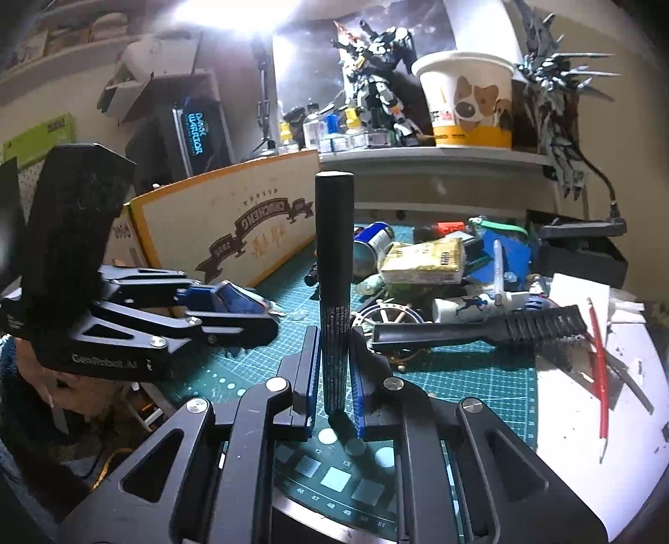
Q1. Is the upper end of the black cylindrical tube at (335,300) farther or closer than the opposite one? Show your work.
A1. Ends: upper (335,171); lower (334,429)
Axis, lower to upper (right, down, forward): (0.00, -0.91, -0.42)
Result: closer

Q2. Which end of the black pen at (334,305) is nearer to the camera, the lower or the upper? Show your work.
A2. Ends: lower (334,437); upper (334,171)
Axis, upper to lower (right, down, forward): (0.00, 0.90, 0.43)
Result: upper

